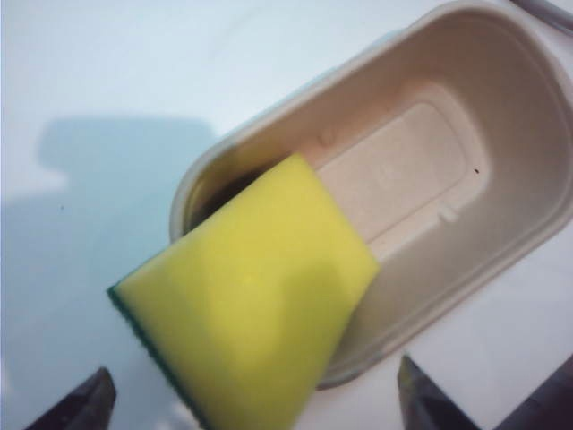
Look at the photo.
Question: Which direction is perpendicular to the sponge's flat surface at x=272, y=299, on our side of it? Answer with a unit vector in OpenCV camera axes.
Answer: [0.59, -0.37, -0.72]

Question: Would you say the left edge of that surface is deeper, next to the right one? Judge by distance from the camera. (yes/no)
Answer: No

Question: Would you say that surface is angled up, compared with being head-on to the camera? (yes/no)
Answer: Yes

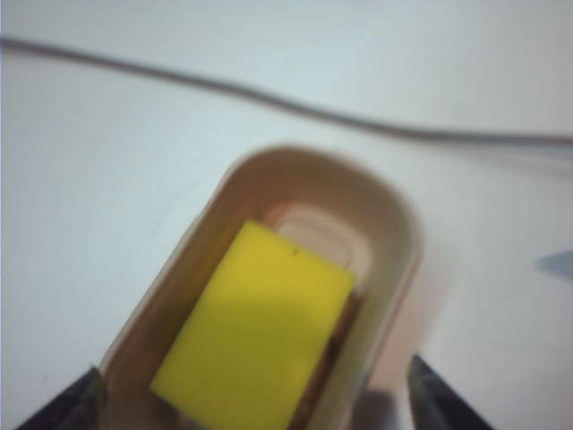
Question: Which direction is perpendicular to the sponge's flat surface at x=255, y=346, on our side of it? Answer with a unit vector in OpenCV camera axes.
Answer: [-0.05, -0.37, -0.93]

